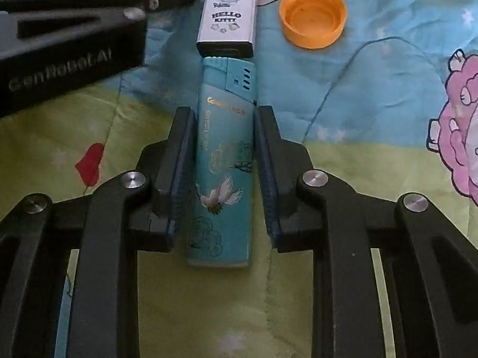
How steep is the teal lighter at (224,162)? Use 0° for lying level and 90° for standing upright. 8 degrees
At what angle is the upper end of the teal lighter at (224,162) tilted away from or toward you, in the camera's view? away by 5 degrees
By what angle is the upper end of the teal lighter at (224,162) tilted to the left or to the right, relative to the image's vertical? right by 1 degree
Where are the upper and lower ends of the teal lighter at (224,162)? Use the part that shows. (226,57) and (222,266)
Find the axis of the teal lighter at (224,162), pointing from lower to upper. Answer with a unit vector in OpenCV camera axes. x=0.01, y=-1.00, z=0.03
